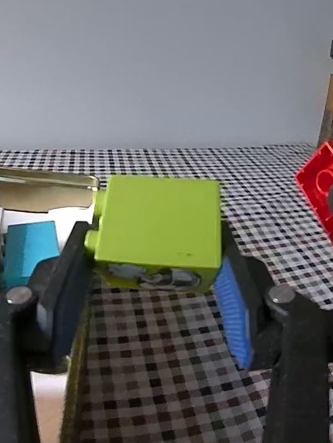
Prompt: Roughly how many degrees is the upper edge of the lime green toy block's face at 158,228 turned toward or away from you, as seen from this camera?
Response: 21° away

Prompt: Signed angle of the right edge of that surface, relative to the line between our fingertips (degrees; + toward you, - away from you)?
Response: 0

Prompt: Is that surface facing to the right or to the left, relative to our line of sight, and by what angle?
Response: 2° right

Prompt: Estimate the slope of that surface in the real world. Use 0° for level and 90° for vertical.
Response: 36°

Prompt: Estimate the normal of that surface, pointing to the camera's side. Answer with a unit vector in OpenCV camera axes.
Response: x=0.05, y=-0.38, z=-0.92

